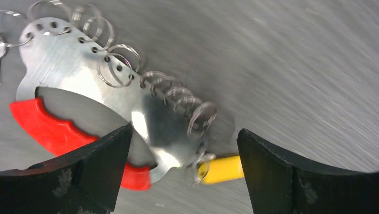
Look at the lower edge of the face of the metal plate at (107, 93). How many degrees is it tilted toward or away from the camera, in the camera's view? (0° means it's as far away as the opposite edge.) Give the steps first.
Normal (right, down, forward): [0.13, 0.21, -0.97]
Result: away from the camera by 9 degrees
